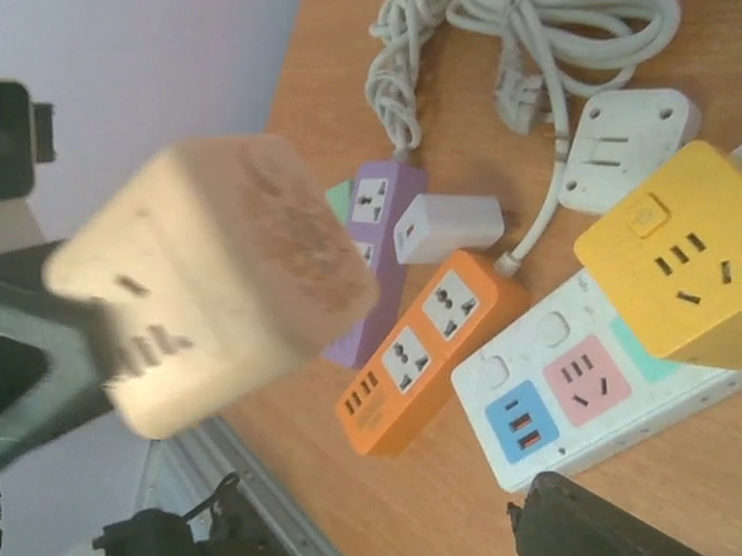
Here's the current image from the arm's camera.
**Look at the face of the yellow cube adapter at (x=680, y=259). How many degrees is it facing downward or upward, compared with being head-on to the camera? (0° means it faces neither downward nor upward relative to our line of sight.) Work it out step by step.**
Normal (right, down, forward): (-0.77, -0.14, -0.62)
Result: Upward by 10 deg.

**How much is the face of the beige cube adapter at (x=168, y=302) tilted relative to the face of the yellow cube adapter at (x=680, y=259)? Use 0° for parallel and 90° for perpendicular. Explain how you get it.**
Normal (right, down, forward): (-0.33, 0.21, -0.92)
Other normal: (-0.77, -0.14, -0.62)
Result: 37 deg.

